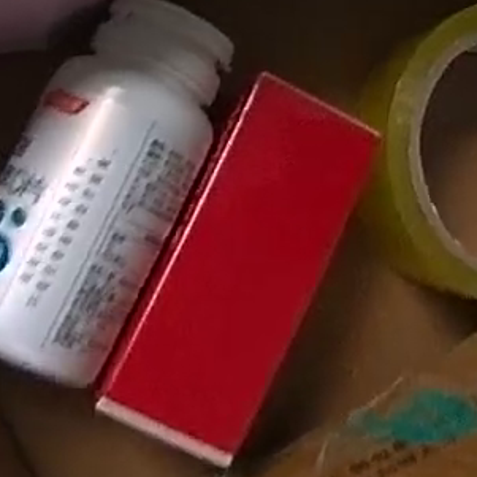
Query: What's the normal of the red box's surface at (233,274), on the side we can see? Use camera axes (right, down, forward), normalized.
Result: [0.26, -0.02, -0.97]
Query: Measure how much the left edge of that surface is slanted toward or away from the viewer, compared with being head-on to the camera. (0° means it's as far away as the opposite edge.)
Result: toward the viewer by 15 degrees
